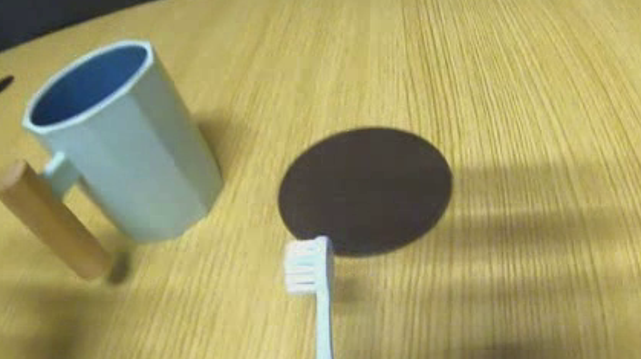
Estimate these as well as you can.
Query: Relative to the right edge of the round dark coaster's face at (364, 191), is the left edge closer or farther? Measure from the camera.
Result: Farther.
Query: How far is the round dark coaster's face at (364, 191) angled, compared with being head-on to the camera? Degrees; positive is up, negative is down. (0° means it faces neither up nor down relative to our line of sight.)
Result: 39
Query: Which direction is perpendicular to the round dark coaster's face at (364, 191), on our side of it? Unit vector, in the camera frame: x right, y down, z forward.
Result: (-0.22, -0.64, -0.73)
